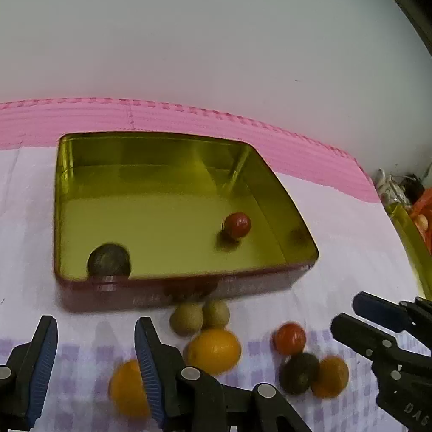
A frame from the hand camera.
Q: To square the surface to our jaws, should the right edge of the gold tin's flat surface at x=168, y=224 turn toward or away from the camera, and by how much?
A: 0 degrees
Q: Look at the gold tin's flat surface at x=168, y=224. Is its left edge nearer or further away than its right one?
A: Nearer
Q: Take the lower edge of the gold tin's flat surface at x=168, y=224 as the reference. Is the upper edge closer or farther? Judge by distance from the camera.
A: Farther
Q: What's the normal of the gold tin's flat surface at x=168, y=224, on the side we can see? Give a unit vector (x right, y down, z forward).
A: x=0.36, y=-0.66, z=-0.66
